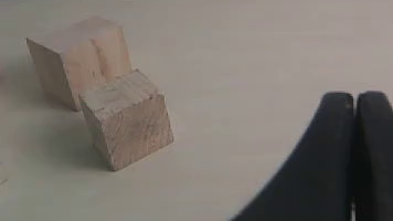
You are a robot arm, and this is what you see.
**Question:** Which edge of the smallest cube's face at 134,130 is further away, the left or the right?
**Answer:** Right

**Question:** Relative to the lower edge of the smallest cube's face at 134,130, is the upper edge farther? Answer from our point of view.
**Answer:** No

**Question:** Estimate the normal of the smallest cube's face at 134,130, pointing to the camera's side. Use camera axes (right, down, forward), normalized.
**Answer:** (0.53, 0.44, -0.73)

